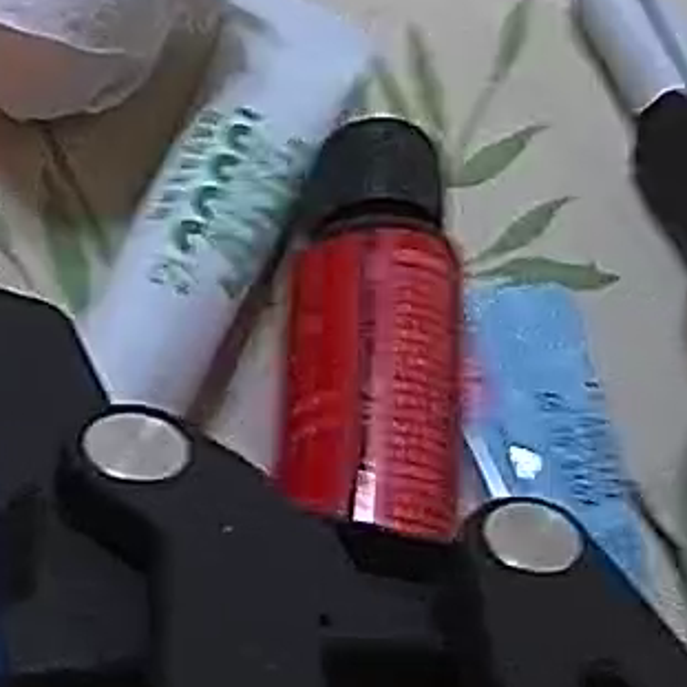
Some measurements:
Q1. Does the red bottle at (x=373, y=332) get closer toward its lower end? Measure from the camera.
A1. yes

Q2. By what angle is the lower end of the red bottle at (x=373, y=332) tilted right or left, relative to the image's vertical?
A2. left by 2°

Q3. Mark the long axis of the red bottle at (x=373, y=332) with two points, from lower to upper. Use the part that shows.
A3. (x=360, y=546) and (x=373, y=116)

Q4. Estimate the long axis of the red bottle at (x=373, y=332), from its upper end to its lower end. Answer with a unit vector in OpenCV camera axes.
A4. (-0.01, 0.83, -0.56)

